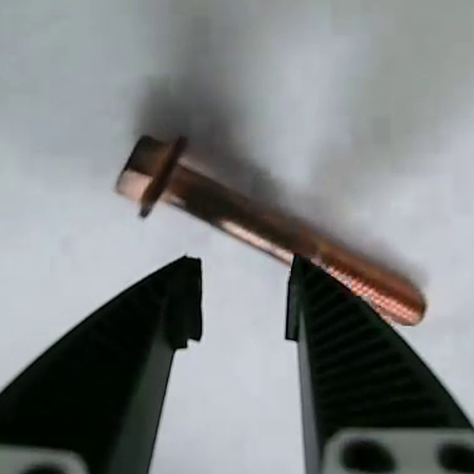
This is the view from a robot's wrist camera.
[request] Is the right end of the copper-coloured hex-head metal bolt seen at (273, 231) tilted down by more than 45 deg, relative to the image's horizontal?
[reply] No
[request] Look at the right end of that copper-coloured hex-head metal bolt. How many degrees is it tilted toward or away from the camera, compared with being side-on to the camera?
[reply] 7 deg away from the camera
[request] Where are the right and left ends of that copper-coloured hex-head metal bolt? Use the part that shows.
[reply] (426, 308) and (128, 159)
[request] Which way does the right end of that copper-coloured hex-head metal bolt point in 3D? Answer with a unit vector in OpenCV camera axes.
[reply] [0.89, 0.44, 0.05]
